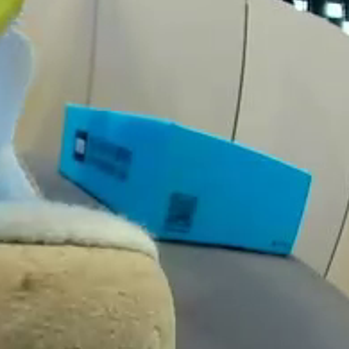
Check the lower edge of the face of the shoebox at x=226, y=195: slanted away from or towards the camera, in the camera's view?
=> away from the camera
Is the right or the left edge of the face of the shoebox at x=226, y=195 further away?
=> the right edge
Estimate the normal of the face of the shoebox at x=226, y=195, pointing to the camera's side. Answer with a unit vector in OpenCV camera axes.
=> [0.56, 0.23, -0.80]
